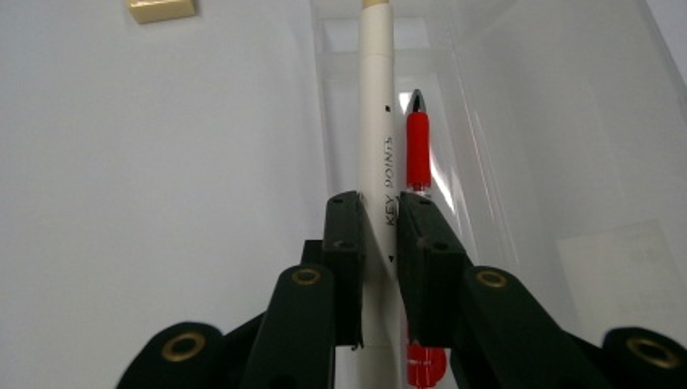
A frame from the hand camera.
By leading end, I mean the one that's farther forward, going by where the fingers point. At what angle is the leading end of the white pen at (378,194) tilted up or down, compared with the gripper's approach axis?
Up by 61°
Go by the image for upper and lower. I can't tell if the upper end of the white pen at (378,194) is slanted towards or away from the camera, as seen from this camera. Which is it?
Away
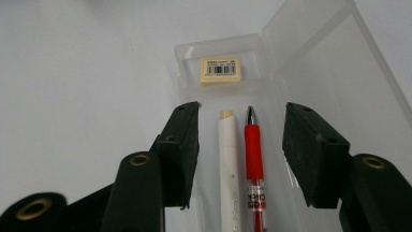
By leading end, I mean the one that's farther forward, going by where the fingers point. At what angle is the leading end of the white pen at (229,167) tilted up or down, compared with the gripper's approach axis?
Up by 53°
